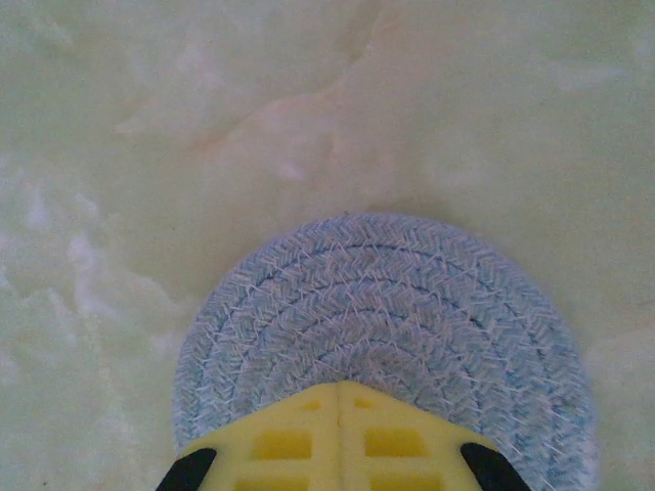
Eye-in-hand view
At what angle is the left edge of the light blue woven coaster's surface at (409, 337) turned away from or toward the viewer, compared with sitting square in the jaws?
9 deg away from the viewer

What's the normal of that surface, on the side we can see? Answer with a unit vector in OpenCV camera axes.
[-0.17, 0.03, -0.99]

